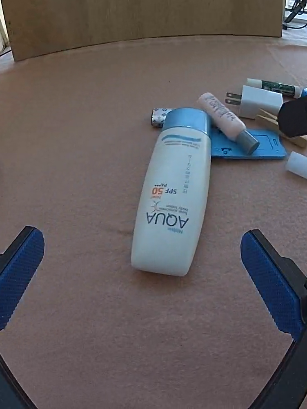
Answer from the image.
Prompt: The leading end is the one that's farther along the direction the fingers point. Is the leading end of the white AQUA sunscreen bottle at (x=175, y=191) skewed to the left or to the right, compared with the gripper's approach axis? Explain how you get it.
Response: Ends: upper (x=190, y=107); lower (x=157, y=273)
Axis, lower to upper (right, down, forward): (0.22, -0.87, 0.43)
Fingers: (-0.05, -0.44, 0.89)
Result: To the right.

